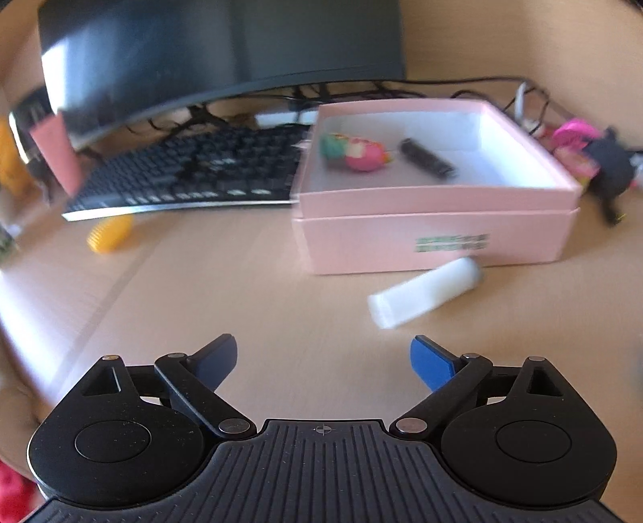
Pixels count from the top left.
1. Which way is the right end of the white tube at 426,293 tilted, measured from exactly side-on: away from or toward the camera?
away
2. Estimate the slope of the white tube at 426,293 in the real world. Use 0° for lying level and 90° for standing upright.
1°
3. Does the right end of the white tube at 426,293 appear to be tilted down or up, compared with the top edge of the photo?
up
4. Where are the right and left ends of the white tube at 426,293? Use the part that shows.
479,267 and 372,318
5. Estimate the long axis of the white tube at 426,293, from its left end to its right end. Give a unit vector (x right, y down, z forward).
x=0.92, y=-0.36, z=0.13
